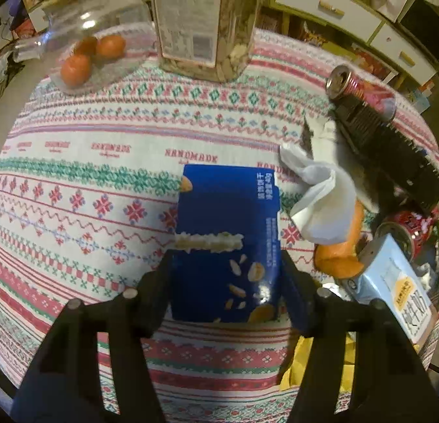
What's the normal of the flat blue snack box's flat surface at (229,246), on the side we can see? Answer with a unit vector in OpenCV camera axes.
x=-0.01, y=-0.27, z=-0.96

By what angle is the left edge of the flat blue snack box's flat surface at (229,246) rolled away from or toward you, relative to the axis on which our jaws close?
0°.

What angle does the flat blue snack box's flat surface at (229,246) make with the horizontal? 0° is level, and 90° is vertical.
6°.

